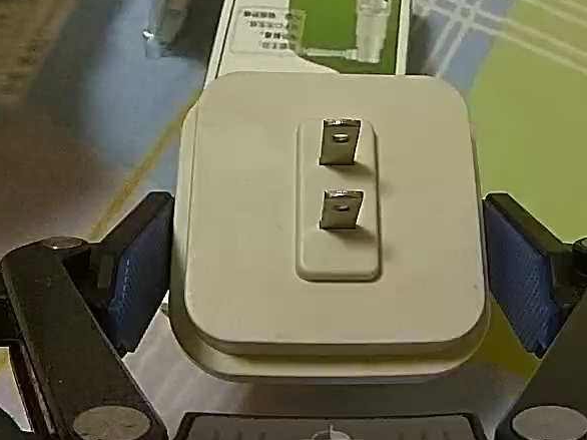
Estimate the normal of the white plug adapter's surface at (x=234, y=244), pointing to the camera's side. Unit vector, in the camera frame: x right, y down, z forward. x=0.02, y=-0.33, z=-0.94
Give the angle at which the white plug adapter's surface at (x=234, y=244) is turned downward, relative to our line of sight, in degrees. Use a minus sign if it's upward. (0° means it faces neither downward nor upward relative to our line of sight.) -18
